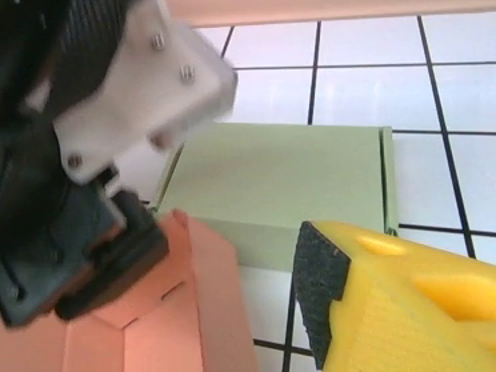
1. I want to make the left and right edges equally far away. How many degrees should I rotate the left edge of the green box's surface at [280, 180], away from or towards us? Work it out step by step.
Normal (right, down, forward): [-0.10, -0.71, -0.69]
Result: turn it 6° towards us
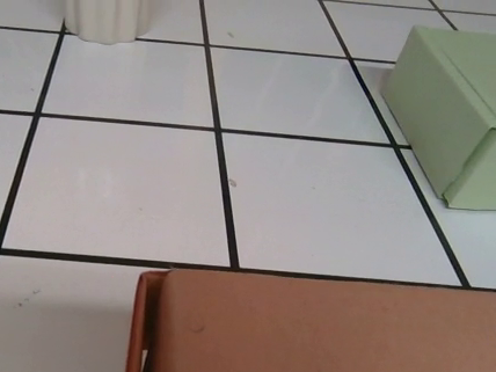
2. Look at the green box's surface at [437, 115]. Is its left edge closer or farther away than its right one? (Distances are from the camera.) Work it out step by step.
Normal (right, down, forward): [-0.97, -0.09, -0.23]
Result: farther away
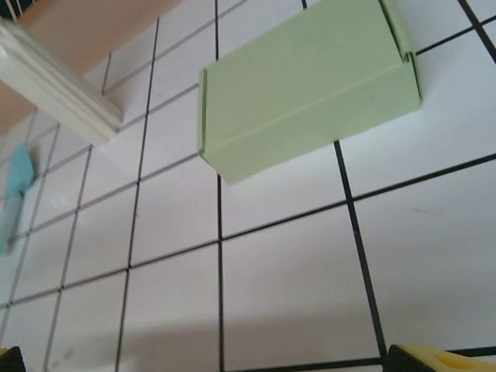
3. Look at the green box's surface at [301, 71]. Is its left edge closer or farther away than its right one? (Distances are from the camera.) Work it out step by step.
Normal (right, down, forward): [-0.48, -0.49, -0.72]
Result: farther away
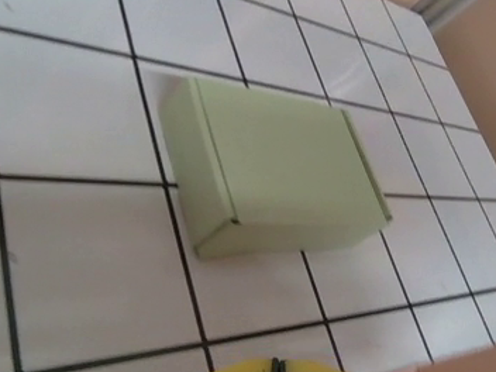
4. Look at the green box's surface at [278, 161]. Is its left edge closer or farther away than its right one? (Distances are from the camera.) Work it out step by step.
Normal (right, down, forward): [0.58, -0.47, -0.66]
Result: closer
